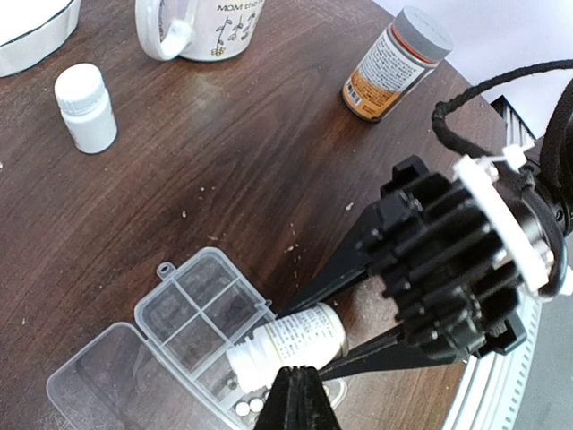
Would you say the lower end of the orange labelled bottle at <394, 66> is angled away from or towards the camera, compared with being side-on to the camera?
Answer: away
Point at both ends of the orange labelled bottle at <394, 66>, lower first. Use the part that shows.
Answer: <353, 112> and <435, 21>
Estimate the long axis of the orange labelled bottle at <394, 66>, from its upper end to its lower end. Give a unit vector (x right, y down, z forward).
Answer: [-0.34, 0.34, 0.88]
